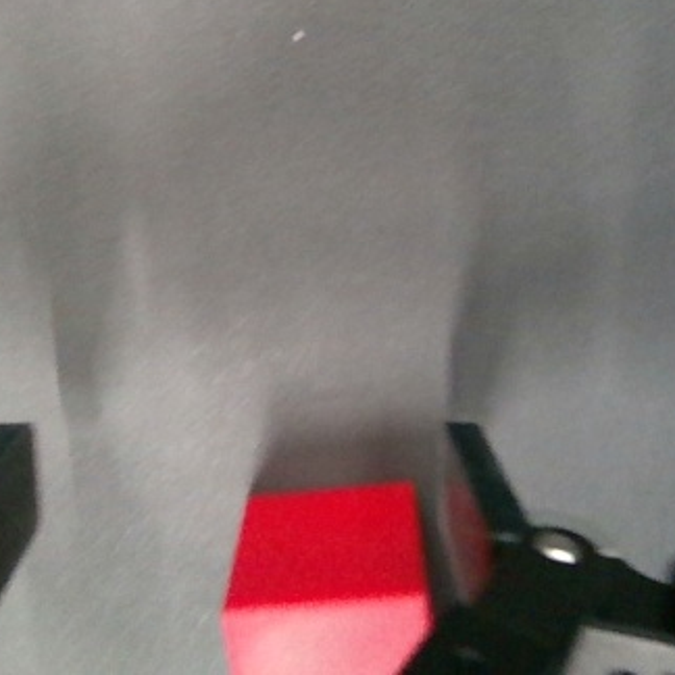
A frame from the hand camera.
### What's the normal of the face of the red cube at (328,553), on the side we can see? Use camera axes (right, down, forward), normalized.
x=-0.11, y=-0.90, z=-0.42

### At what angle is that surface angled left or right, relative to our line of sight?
10° left

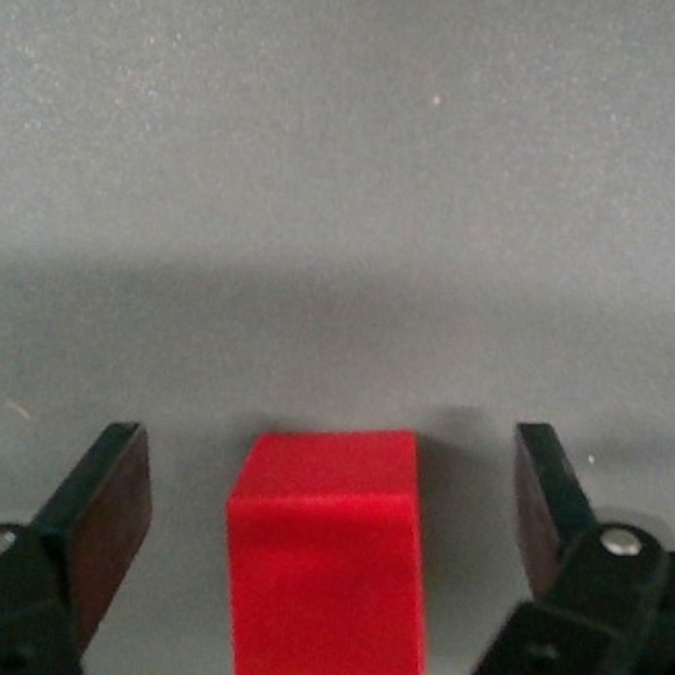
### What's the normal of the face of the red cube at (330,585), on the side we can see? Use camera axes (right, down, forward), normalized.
x=-0.04, y=0.19, z=-0.98

